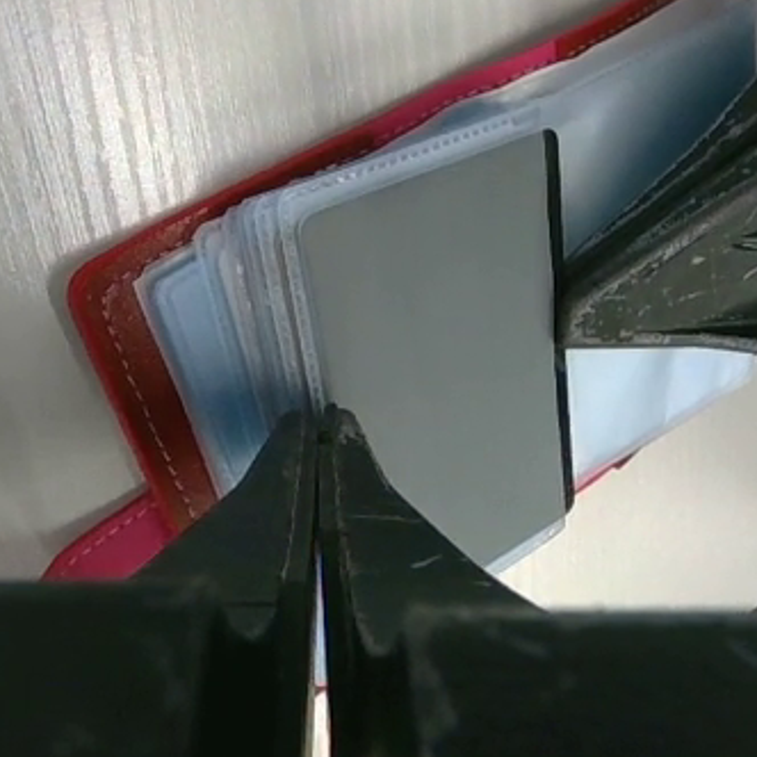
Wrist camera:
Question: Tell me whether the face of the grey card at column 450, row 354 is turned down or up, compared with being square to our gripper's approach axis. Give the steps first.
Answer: Normal (right, down, forward): (0.58, 0.33, -0.74)
Fingers: (-0.04, -0.81, 0.59)
Result: Up.

